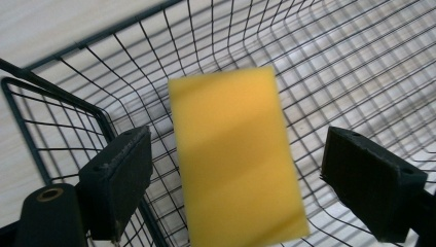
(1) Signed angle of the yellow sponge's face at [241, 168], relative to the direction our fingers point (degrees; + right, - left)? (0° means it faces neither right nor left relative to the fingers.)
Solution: 3
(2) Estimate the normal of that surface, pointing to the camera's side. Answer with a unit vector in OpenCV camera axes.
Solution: [0.04, -0.17, -0.99]
